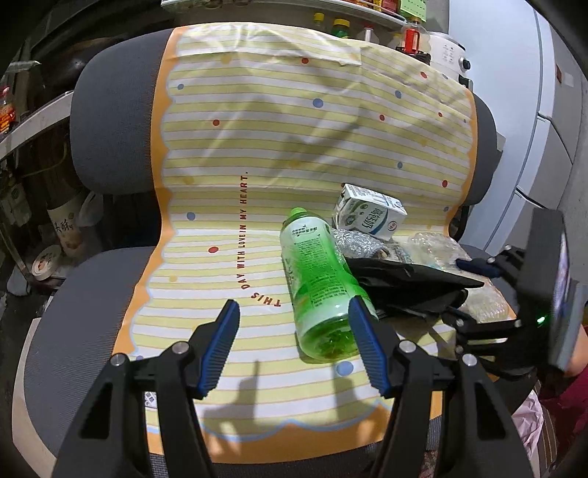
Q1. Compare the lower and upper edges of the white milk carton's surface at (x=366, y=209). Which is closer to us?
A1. upper

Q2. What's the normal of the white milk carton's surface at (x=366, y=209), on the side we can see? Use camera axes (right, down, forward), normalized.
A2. x=-0.03, y=0.74, z=-0.67

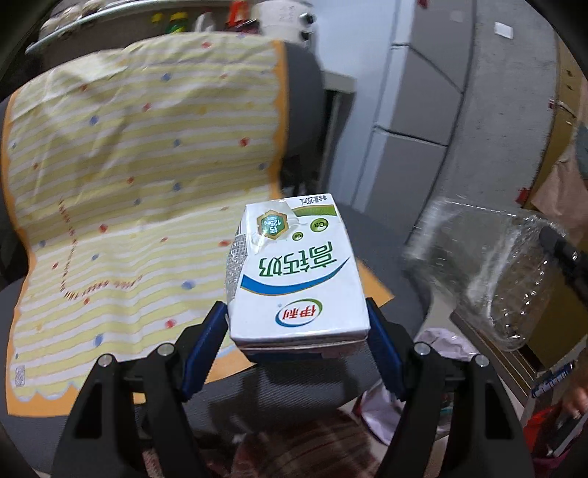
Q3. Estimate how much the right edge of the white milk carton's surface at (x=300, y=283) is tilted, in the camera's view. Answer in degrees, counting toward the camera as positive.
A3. 7

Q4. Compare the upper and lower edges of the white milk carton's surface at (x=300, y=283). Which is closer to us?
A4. lower

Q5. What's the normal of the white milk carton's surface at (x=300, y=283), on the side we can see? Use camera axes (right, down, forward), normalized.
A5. x=-0.12, y=-0.73, z=-0.67

